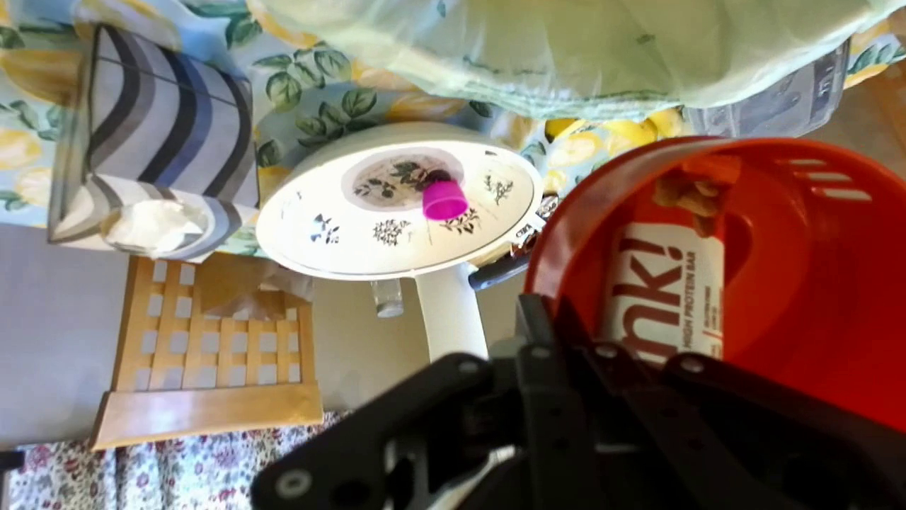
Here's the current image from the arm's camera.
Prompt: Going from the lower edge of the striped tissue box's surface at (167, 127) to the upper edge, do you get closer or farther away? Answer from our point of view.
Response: farther away

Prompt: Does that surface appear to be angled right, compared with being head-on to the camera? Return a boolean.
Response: true

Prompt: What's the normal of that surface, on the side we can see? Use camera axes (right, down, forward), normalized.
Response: (0.69, -0.42, -0.60)

